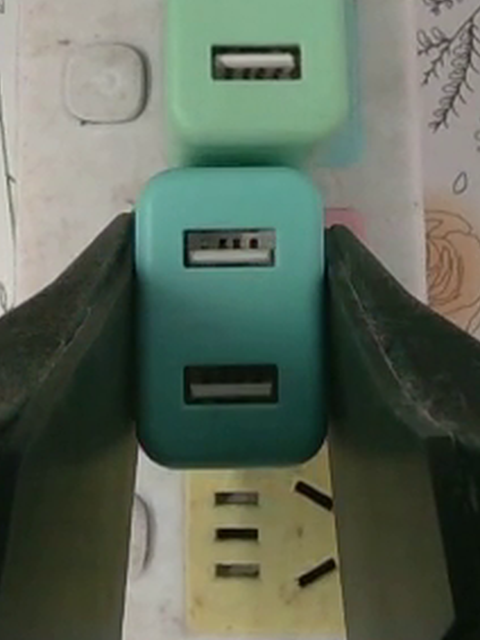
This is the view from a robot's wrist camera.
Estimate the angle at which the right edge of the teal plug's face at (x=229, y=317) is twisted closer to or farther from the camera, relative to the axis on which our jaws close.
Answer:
1° closer
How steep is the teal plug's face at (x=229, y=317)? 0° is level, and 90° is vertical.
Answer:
1°
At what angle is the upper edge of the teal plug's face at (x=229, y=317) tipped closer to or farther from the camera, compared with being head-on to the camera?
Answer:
5° closer
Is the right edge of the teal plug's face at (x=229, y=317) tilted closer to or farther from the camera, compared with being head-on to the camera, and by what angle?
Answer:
2° closer
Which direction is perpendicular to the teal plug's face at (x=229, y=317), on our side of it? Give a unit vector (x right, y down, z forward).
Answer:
(-0.03, 0.10, -0.99)
